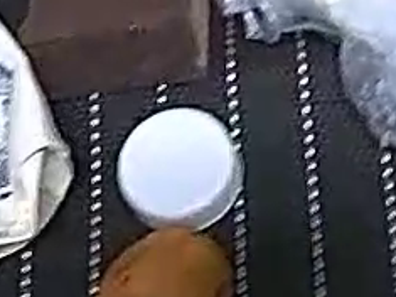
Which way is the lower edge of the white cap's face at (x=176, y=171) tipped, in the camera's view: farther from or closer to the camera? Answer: Closer.
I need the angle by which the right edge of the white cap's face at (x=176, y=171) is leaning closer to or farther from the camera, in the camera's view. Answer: 14 degrees closer.
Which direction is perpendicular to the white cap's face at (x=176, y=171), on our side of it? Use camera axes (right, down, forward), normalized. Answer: [-0.21, -0.38, -0.90]
